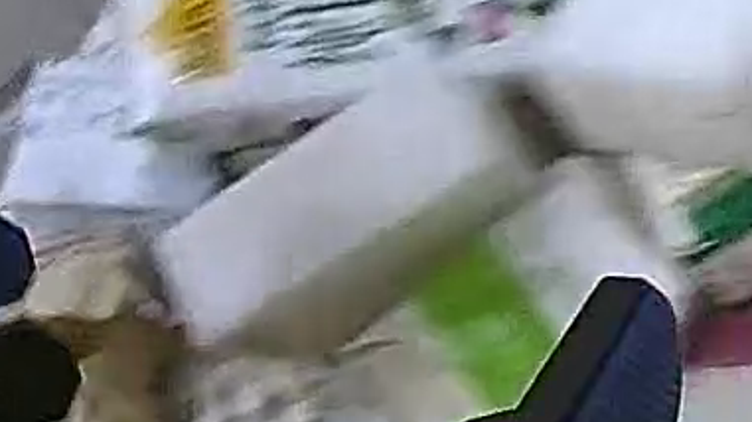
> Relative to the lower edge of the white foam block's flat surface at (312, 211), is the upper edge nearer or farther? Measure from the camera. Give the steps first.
Normal (right, down, forward): x=-0.41, y=-0.20, z=-0.89
Result: farther
